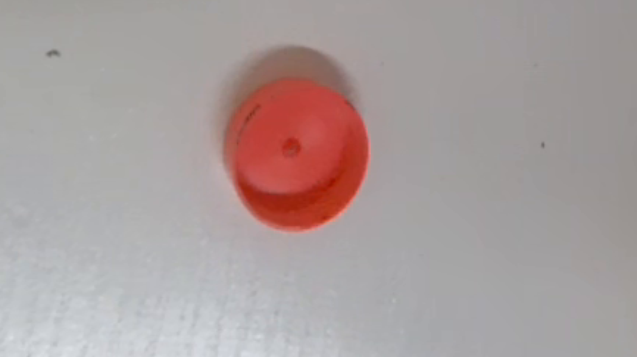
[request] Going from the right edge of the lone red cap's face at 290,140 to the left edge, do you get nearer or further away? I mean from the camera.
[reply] nearer
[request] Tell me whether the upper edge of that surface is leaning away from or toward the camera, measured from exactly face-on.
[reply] toward the camera
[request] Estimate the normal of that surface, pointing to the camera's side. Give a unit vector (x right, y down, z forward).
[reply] (0.33, 0.32, -0.89)
